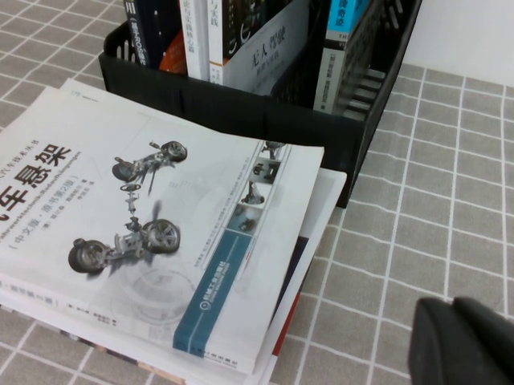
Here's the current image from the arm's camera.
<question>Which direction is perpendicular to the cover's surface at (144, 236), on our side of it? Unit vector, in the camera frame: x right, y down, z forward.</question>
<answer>[0.06, -0.67, -0.74]</answer>
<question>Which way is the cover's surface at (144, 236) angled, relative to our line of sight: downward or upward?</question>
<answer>upward</answer>
